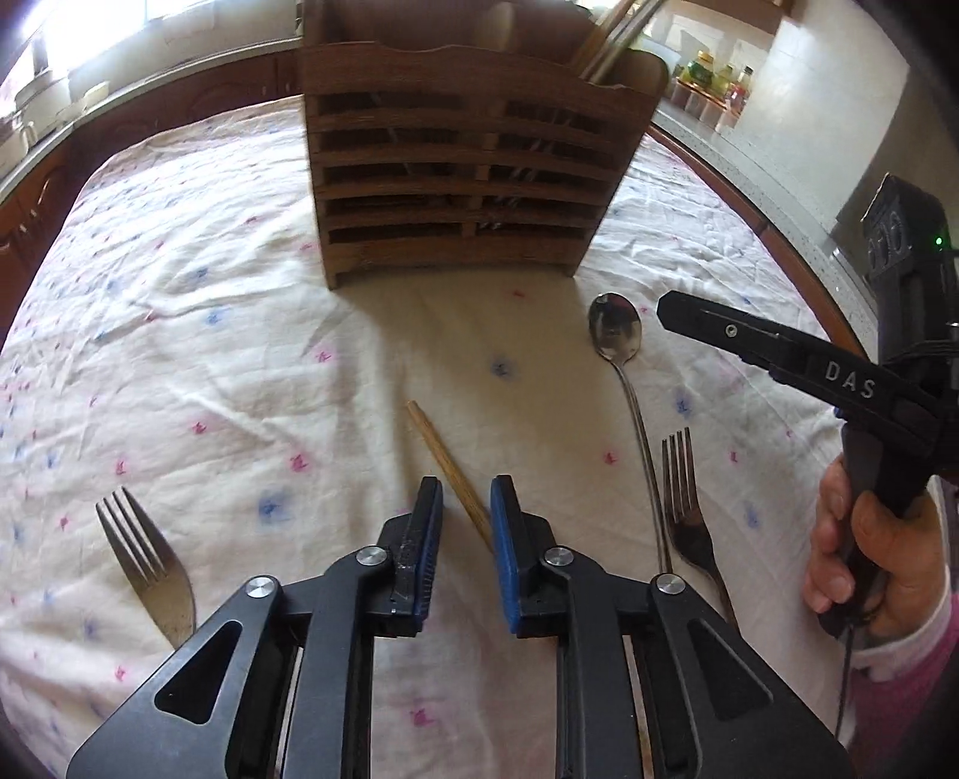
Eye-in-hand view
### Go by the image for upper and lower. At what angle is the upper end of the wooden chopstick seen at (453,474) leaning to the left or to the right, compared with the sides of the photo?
left by 31°

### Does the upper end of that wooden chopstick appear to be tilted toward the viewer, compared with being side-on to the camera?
no

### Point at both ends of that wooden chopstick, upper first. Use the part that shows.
(409,399) and (498,547)

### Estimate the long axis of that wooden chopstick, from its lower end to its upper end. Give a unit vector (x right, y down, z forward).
(-0.52, -0.78, 0.34)

